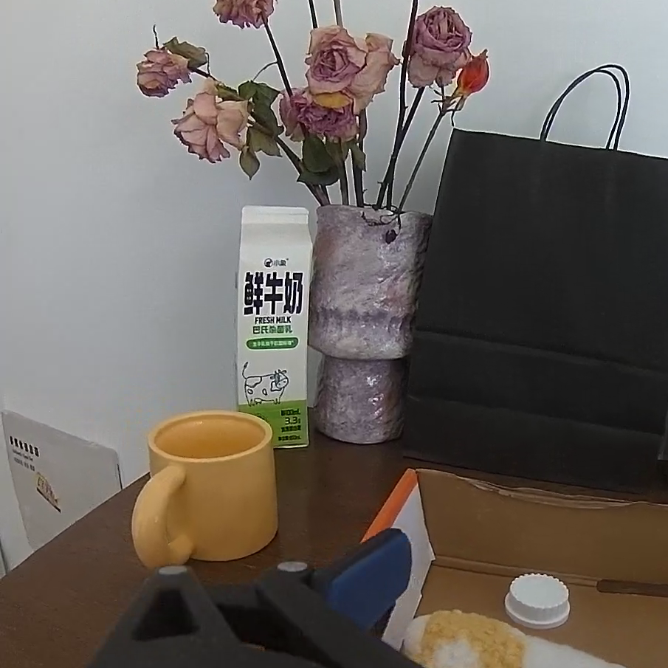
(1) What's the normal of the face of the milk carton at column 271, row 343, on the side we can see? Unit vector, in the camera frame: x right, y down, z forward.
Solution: (0.22, 0.18, -0.96)
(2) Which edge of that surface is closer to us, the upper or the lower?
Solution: upper
